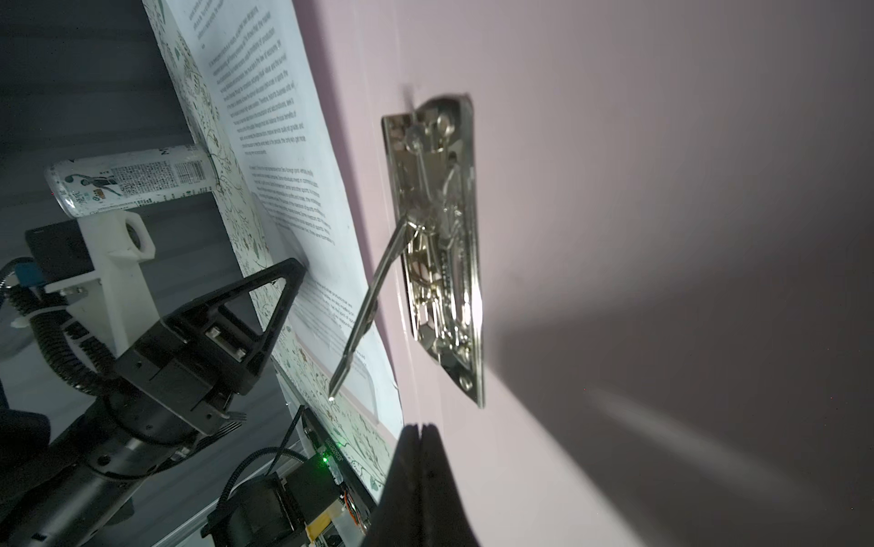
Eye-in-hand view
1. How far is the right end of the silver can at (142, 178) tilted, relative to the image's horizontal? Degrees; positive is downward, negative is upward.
-10
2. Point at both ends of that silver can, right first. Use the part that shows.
(213, 166) and (53, 193)
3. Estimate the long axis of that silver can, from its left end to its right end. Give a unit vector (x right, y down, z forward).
x=0.71, y=-0.37, z=0.60
